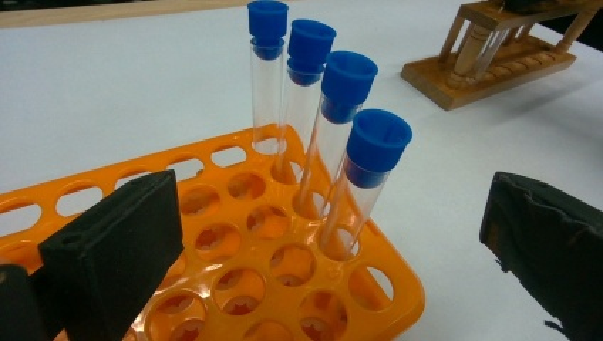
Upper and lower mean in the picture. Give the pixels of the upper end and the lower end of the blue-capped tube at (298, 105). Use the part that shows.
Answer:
(314, 21) and (284, 182)
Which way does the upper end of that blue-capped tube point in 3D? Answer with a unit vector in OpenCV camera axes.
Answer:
[0.16, -0.66, -0.73]
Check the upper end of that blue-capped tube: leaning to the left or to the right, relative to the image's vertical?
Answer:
To the right
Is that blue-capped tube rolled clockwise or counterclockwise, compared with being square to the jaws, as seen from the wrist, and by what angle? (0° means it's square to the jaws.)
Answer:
10° clockwise
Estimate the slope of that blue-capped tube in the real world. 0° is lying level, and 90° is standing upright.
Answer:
87°
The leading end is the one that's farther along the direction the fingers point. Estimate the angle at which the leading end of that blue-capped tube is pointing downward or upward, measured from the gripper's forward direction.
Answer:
60° downward
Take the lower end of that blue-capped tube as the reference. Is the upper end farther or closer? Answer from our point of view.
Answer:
Closer
